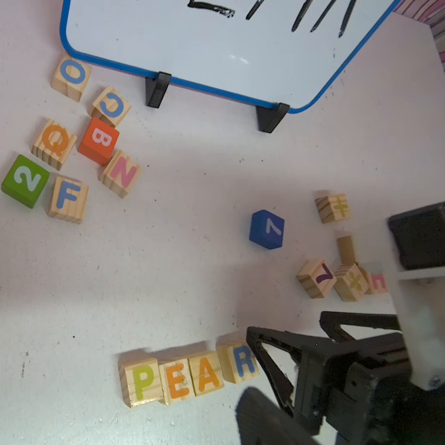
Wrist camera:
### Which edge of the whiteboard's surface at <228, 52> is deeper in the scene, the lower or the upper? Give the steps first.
Normal (right, down, forward): (0.39, 0.72, -0.58)
Result: Lower.

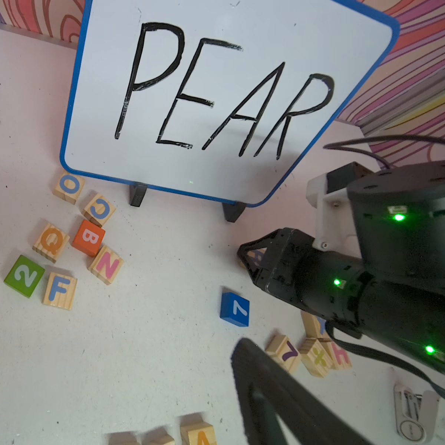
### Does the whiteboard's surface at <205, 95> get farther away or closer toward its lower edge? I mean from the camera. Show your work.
Normal (right, down, forward): (0.41, 0.66, -0.62)
Result: Farther away.

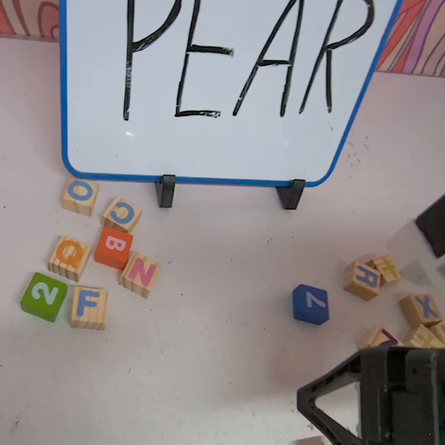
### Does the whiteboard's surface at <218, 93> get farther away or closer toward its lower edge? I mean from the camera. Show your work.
Normal (right, down, forward): (0.39, 0.42, -0.82)
Result: Farther away.

